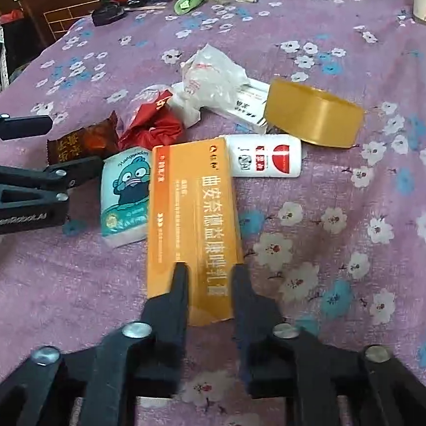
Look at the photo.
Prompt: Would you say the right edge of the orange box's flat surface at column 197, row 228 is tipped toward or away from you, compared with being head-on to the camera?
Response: Toward.

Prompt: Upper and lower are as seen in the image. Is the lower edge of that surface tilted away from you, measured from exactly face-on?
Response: Nope.

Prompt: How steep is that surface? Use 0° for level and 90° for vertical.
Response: 9 deg.

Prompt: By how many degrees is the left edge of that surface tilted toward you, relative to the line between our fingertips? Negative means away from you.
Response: -7

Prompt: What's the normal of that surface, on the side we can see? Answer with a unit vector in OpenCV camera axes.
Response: x=-0.11, y=-0.42, z=-0.90

